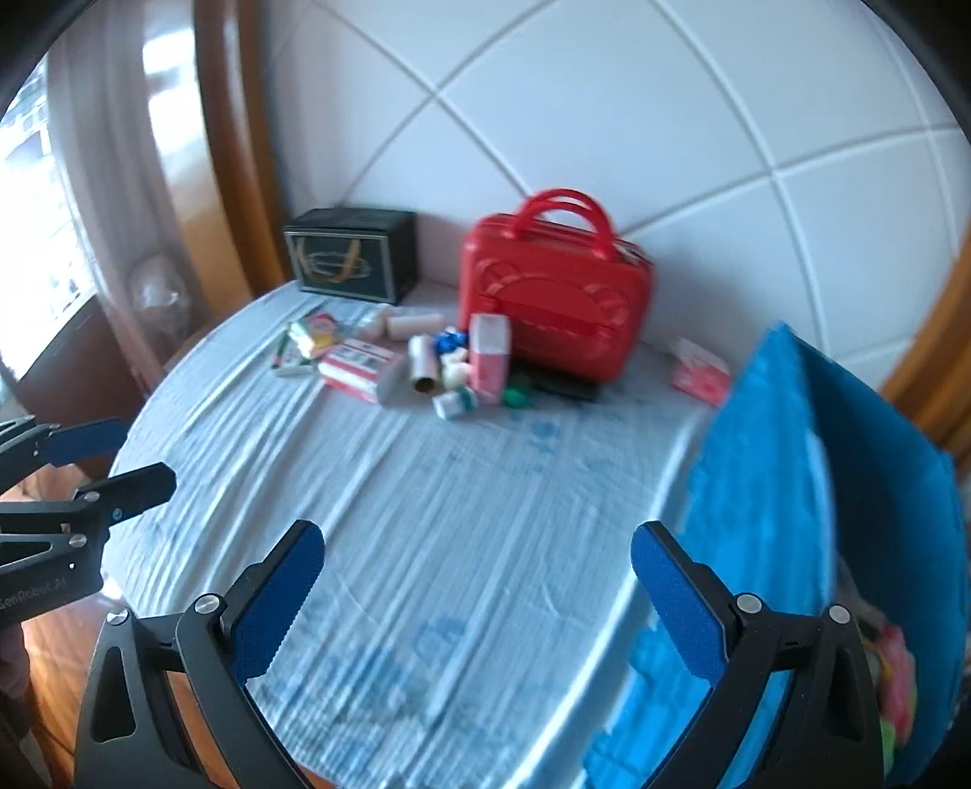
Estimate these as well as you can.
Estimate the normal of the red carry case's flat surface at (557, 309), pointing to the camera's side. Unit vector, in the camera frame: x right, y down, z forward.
x=-0.30, y=0.66, z=-0.69

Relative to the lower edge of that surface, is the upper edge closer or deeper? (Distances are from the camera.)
closer

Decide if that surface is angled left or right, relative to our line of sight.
left

